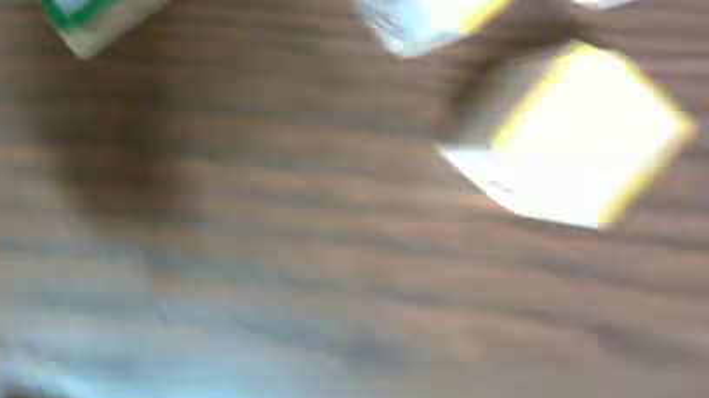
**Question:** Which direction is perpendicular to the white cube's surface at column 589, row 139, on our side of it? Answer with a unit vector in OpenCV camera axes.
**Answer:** [0.33, 0.11, -0.94]

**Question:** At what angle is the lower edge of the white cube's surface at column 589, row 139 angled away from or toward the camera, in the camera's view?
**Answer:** 4 deg away.

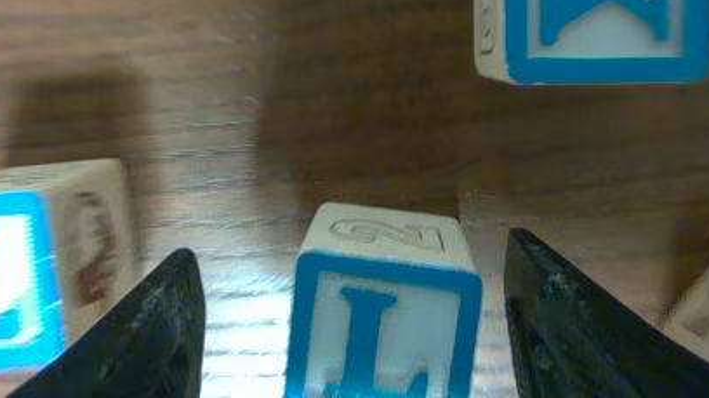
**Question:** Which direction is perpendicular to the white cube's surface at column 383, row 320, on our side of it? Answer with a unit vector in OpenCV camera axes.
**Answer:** [-0.04, 0.19, -0.98]

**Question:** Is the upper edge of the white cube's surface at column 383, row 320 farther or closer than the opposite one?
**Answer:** Closer.

